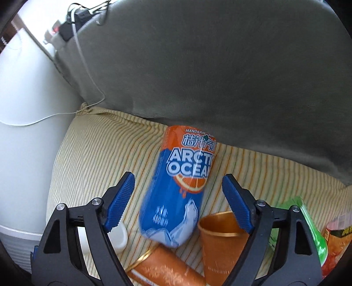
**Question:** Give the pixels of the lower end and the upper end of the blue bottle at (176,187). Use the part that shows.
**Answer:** (160,245) and (191,127)

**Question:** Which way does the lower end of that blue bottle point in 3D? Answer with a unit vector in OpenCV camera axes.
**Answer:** (-0.25, 0.93, -0.28)

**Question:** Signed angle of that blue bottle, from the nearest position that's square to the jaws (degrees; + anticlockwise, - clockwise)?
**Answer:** -17

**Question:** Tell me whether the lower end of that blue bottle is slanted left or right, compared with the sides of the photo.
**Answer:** left

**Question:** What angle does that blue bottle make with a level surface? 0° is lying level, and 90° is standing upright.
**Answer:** 1°

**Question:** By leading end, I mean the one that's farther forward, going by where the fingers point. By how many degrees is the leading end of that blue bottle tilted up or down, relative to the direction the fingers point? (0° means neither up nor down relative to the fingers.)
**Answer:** 57° up

